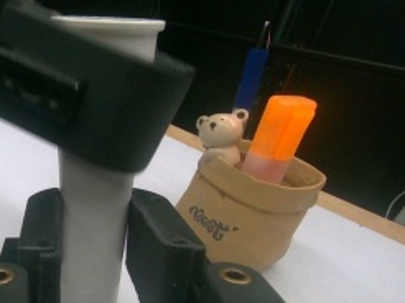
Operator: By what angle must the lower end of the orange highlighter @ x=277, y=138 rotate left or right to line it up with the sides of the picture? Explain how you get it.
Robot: Ends: lower x=260, y=179; upper x=295, y=95
Result: turn it right by 23 degrees
